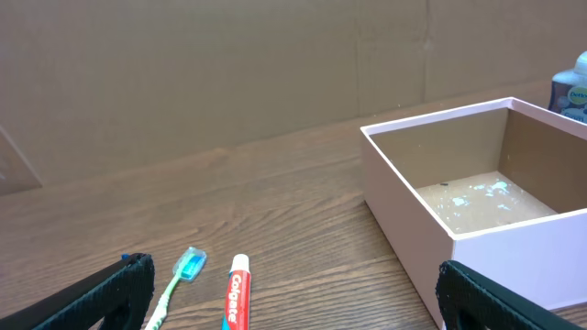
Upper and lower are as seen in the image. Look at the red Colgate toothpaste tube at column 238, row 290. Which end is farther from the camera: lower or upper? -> Upper
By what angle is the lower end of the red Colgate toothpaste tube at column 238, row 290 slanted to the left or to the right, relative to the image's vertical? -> 6 degrees left
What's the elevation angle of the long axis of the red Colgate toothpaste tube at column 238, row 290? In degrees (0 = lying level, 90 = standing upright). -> 6 degrees
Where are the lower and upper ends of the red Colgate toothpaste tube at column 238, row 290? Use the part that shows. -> column 234, row 329 and column 242, row 254
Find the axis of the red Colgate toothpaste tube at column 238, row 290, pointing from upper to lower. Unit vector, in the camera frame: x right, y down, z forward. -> [0.05, 0.58, -0.81]
